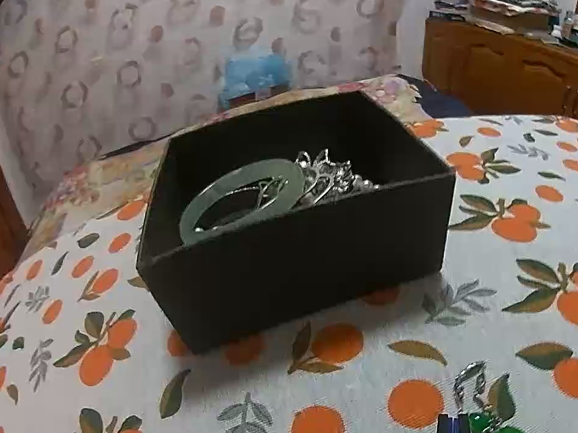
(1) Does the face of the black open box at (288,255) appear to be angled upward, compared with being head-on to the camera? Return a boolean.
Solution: False
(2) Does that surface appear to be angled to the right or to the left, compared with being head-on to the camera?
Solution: Right
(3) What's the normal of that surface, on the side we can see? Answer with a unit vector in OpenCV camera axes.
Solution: (0.20, 0.55, -0.81)
